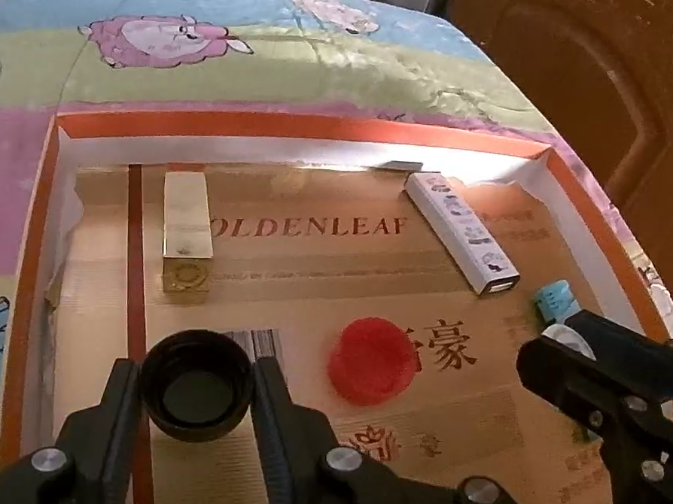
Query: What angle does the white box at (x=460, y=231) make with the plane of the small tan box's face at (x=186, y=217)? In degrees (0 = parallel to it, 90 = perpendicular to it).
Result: 1°
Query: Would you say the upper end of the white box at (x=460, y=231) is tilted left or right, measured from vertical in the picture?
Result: left
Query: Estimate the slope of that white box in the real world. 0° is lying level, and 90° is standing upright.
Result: 2°
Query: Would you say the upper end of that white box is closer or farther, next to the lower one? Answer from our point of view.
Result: farther
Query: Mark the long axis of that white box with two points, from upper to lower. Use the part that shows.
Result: (x=415, y=170) and (x=502, y=294)
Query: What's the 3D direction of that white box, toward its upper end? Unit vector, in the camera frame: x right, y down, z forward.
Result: [-0.38, -0.73, 0.56]
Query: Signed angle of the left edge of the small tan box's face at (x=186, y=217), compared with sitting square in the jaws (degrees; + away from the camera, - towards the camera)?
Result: -4
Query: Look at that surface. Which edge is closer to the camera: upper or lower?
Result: lower
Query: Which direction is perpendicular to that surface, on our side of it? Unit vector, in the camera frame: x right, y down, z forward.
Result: [0.29, -0.69, -0.66]
